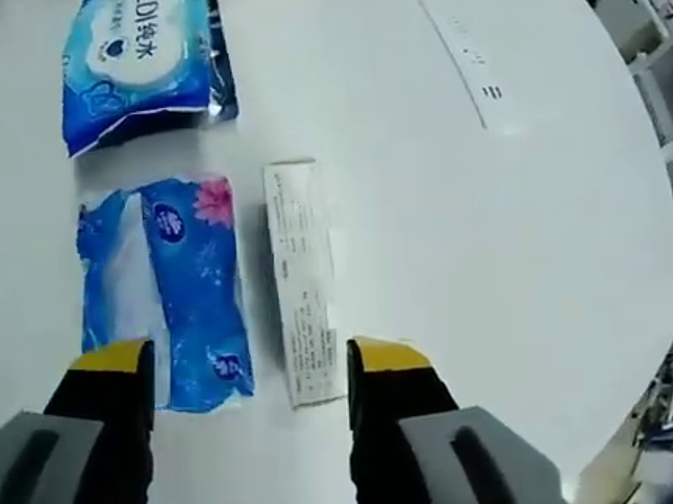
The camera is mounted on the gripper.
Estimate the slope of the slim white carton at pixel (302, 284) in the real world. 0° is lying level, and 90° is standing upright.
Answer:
0 degrees
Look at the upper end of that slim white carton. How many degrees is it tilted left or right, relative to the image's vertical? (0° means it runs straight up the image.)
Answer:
left by 6 degrees
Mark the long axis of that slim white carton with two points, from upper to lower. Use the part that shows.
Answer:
(288, 161) and (312, 406)
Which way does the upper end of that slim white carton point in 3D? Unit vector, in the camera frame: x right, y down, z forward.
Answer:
x=-0.13, y=-0.99, z=0.06
